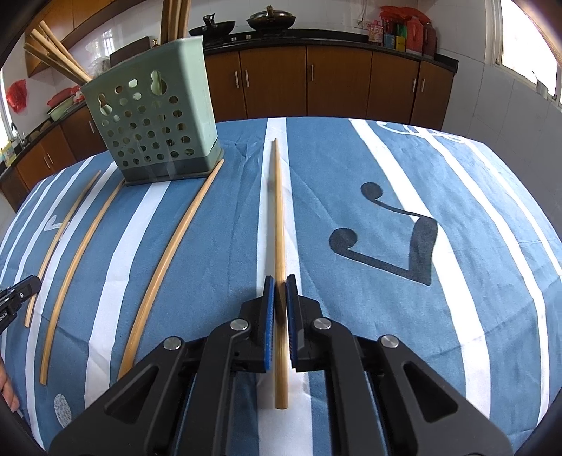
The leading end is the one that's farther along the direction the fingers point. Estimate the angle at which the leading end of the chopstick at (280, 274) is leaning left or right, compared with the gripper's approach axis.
1 deg left

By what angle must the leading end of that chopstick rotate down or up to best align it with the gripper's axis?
Turn it 34 deg down

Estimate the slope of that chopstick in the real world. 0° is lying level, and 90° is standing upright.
1 deg

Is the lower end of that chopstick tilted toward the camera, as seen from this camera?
Yes

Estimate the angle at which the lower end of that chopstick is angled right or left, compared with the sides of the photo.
1 deg right

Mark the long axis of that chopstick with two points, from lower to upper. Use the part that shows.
(282, 409) and (278, 138)

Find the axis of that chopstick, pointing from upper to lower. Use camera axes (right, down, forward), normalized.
x=0.02, y=0.75, z=-0.66

